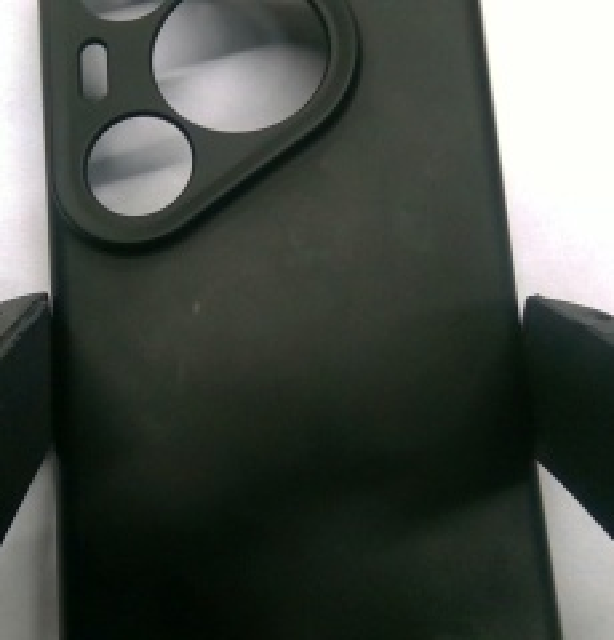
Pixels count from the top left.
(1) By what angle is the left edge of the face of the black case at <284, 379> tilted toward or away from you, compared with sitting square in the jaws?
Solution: 2° away
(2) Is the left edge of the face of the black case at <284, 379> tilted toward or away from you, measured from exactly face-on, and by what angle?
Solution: 4° toward
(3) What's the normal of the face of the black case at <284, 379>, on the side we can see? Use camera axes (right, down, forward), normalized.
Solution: x=0.11, y=-0.12, z=-0.99
